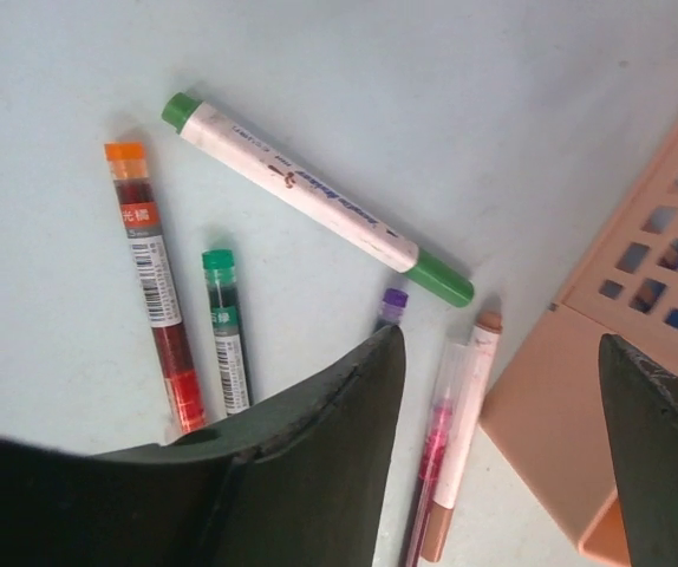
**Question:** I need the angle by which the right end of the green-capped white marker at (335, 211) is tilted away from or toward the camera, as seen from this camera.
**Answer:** 13 deg away

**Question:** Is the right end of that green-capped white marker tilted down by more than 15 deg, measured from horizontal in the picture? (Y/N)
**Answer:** Y

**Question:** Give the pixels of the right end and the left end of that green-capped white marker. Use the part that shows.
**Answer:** (471, 300) and (168, 102)

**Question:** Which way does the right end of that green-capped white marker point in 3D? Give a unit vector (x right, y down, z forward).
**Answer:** [0.82, 0.49, 0.28]

